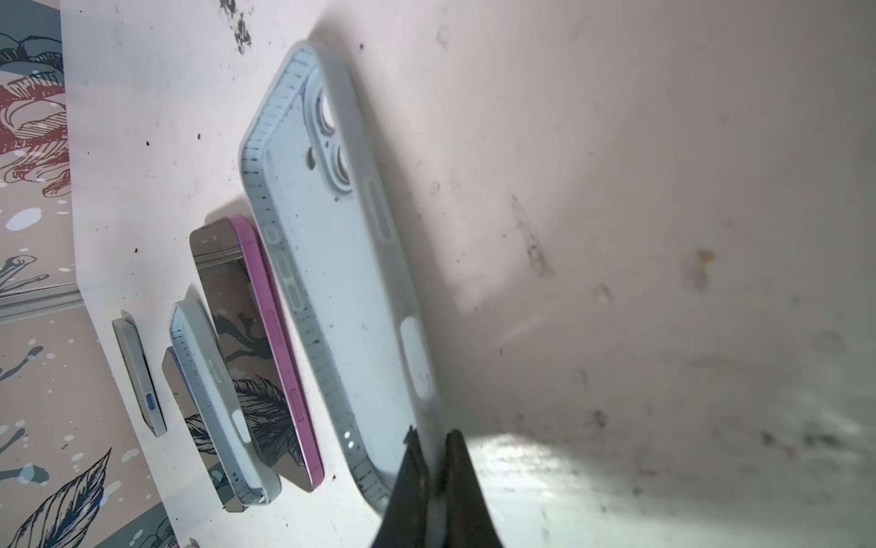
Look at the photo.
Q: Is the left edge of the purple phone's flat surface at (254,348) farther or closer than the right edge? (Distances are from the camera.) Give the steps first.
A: Normal (right, down, forward): [-0.49, 0.27, -0.83]
Result: Farther
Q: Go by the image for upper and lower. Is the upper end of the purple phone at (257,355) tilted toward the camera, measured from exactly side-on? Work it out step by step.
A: Ends: upper (216,219); lower (301,497)
Axis, lower to upper (right, down, forward): [-0.20, -0.96, -0.19]
Result: Yes
